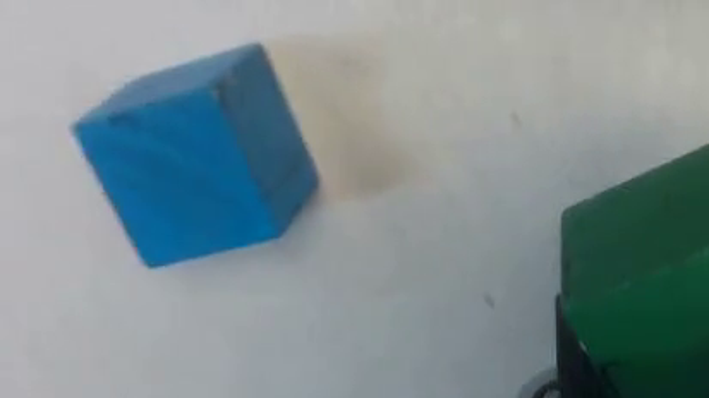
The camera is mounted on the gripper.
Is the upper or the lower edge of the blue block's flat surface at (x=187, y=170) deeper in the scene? lower
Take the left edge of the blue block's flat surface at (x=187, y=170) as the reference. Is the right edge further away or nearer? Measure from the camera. nearer
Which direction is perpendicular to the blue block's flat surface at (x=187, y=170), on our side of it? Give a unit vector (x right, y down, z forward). (-0.22, 0.39, -0.89)
